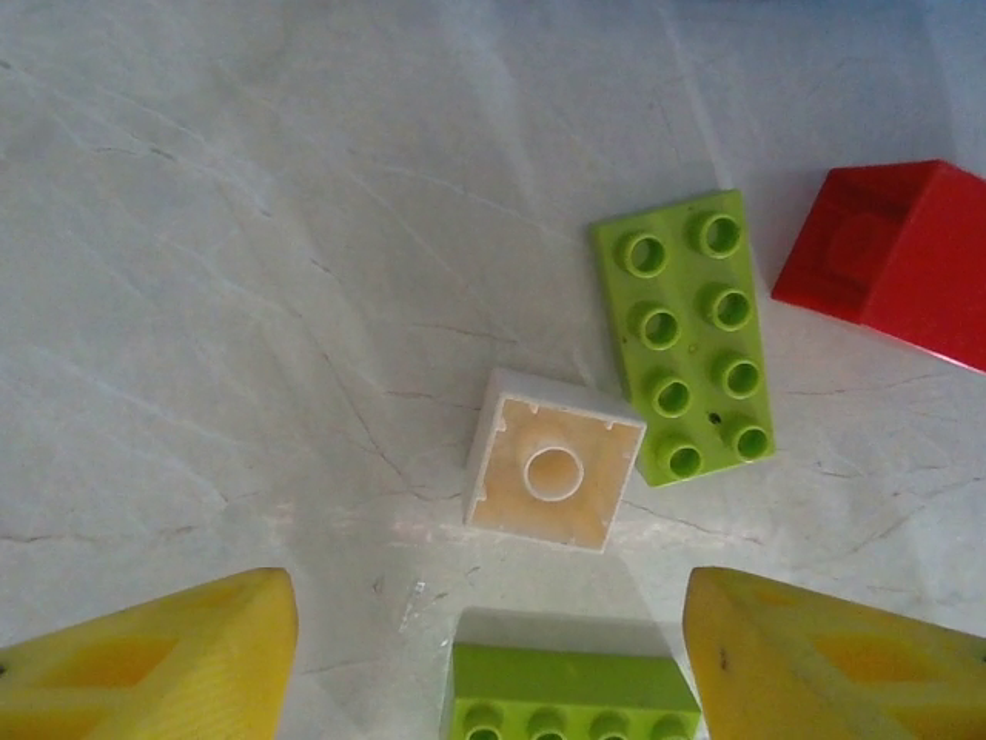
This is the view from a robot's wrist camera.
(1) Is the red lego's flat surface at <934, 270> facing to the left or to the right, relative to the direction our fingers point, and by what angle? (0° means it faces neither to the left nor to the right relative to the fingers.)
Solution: 2 degrees to the right
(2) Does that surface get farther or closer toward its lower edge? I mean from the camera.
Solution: Farther
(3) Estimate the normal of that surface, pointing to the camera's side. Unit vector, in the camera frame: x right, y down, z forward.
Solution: [0.05, 0.26, -0.96]
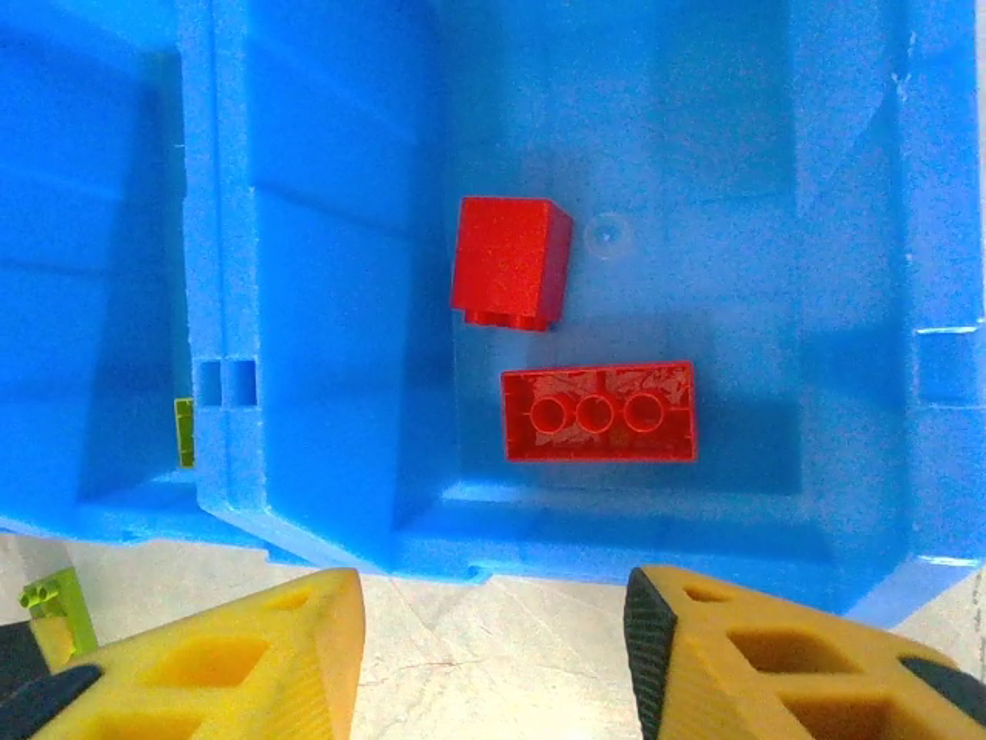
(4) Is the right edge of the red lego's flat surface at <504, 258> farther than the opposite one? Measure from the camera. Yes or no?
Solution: No
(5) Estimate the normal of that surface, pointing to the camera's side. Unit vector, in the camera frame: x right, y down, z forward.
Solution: [-0.35, 0.01, -0.94]
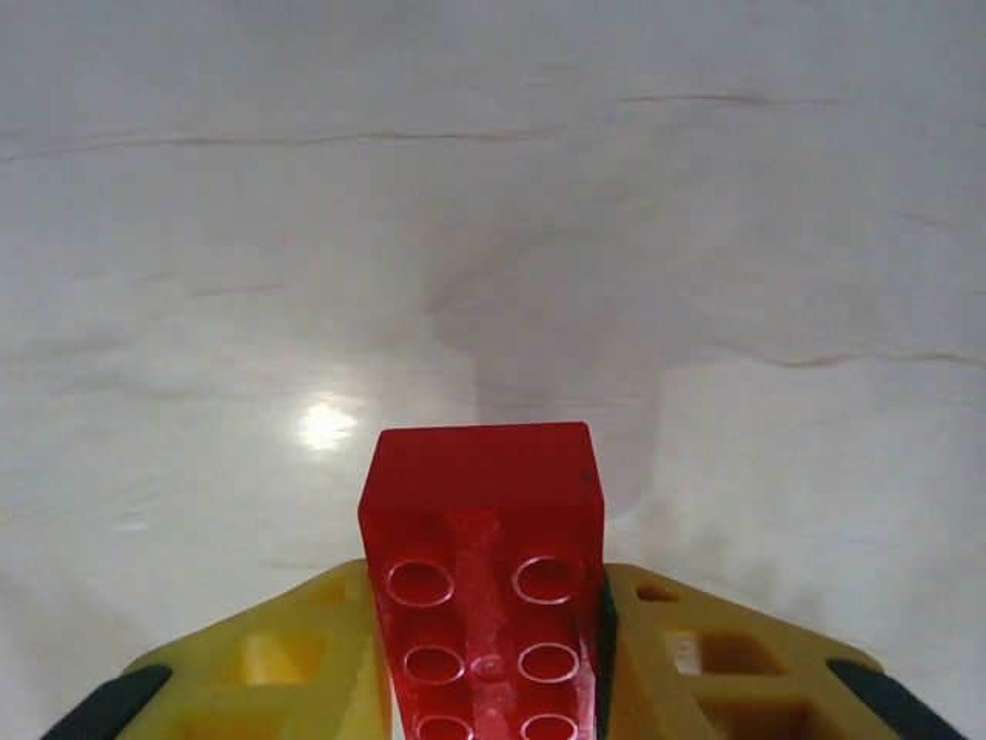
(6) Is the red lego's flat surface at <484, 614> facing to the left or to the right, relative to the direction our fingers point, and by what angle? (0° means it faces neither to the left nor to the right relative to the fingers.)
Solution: 1 degree to the left
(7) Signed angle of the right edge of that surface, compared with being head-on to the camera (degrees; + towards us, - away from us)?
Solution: 2
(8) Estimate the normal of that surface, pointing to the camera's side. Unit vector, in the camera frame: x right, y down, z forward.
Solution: [-0.01, 0.38, -0.93]
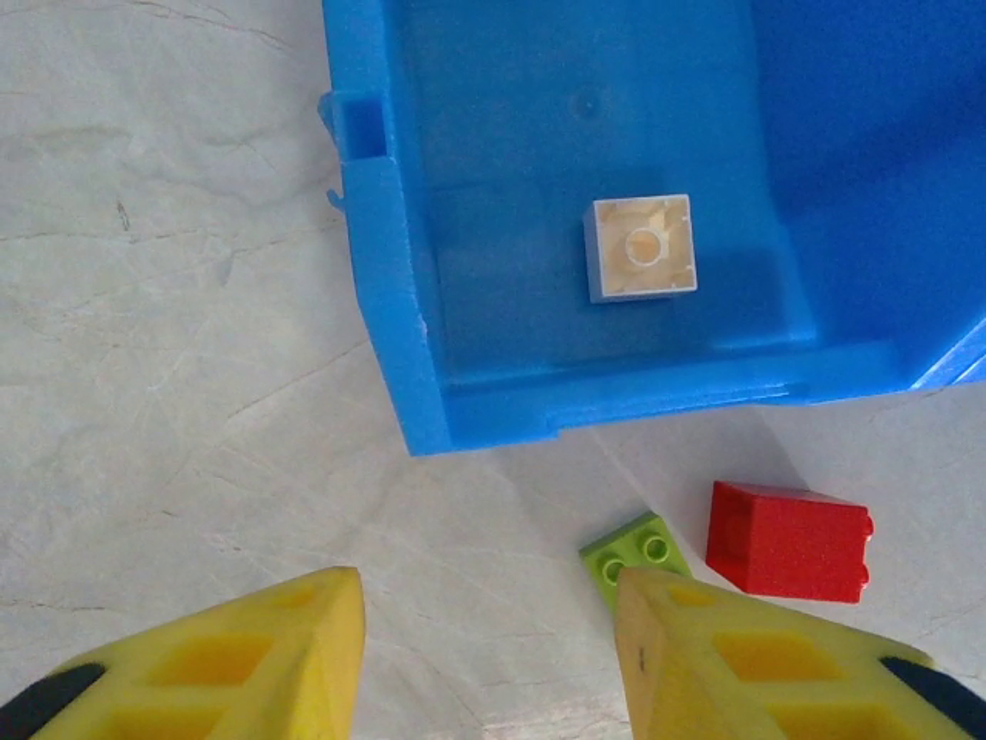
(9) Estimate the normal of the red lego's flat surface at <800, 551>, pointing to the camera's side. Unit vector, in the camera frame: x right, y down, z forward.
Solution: [0.04, -0.04, -1.00]
